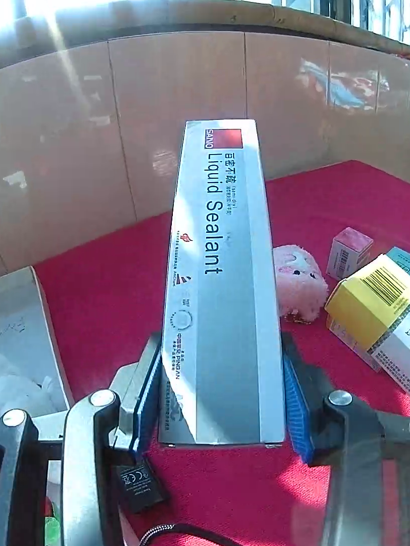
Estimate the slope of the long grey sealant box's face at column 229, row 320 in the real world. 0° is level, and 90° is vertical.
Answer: 17°
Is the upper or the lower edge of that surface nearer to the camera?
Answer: Lower
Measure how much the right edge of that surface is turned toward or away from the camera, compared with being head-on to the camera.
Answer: 0°
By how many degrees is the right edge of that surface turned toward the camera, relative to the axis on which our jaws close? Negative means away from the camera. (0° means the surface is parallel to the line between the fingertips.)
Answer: 2
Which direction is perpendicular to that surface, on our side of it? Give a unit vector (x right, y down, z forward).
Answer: x=-0.06, y=-0.51, z=-0.86
